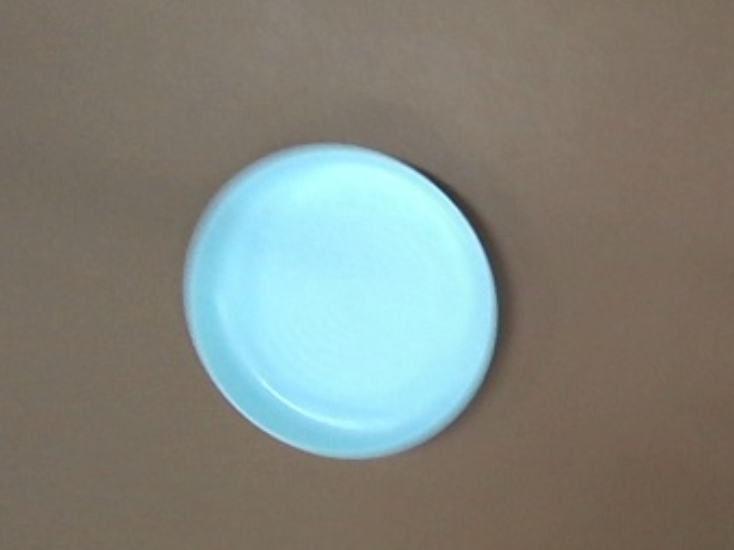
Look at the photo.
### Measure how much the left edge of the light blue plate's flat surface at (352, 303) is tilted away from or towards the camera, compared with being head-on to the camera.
22 degrees away from the camera

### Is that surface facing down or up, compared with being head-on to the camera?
down

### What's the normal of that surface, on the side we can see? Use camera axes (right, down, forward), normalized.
[-0.36, 0.13, -0.92]

